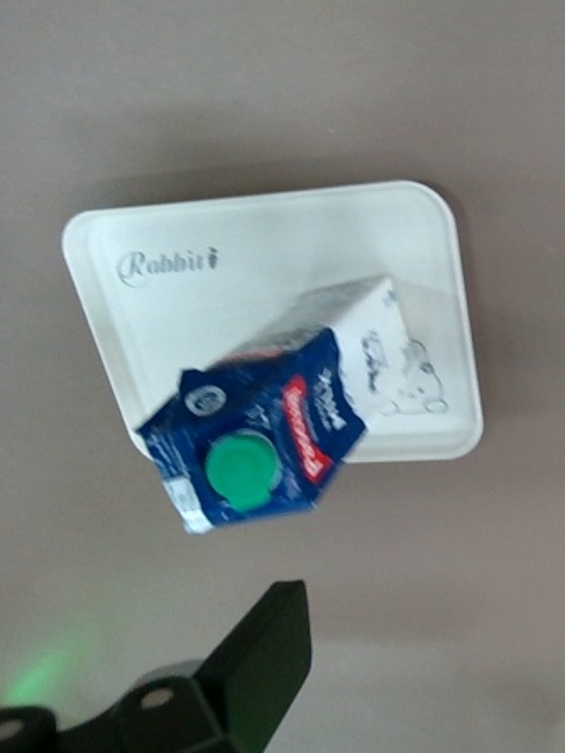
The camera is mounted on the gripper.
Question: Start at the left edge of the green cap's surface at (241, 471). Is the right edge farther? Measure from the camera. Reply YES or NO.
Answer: NO

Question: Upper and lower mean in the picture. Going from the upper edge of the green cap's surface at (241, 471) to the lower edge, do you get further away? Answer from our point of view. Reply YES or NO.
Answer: YES

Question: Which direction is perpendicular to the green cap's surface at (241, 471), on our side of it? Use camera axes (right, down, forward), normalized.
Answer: x=-0.22, y=0.11, z=-0.97

